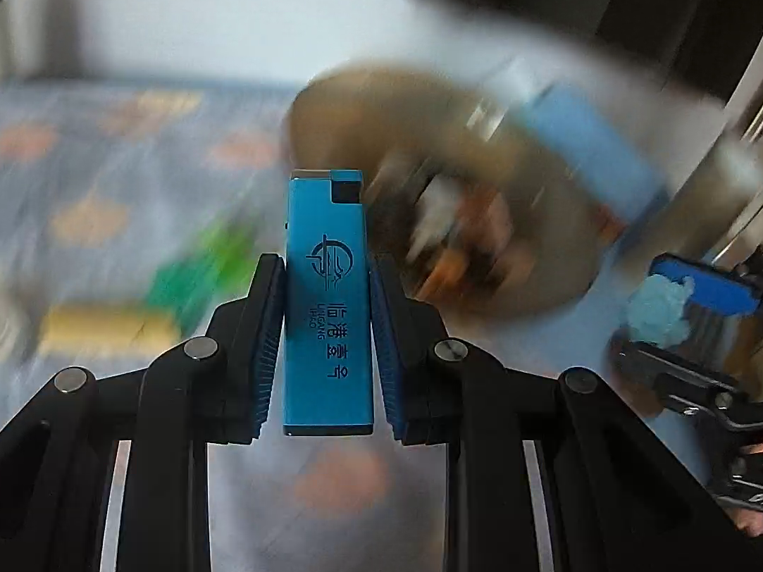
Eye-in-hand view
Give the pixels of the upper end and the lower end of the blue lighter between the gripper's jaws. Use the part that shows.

330,170 and 328,437

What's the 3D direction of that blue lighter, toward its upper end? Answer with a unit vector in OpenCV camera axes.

(-0.06, -0.91, 0.40)

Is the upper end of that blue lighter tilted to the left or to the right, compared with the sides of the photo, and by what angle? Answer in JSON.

{"direction": "none", "degrees": 0}

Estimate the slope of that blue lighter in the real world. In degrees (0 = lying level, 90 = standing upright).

9°

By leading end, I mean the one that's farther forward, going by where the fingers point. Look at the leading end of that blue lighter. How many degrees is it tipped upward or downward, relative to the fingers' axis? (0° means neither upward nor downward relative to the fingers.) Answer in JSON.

{"direction": "up", "degrees": 34}

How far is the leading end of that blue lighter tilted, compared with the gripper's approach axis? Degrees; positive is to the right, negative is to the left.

1

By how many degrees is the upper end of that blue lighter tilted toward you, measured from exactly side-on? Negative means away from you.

-24

